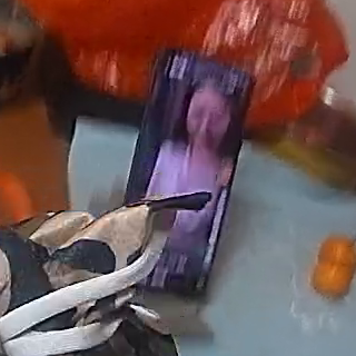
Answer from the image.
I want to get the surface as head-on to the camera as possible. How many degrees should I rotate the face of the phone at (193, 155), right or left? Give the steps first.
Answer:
Normal (right, down, forward): (0.43, 0.14, -0.89)
Result: turn it left by 27°
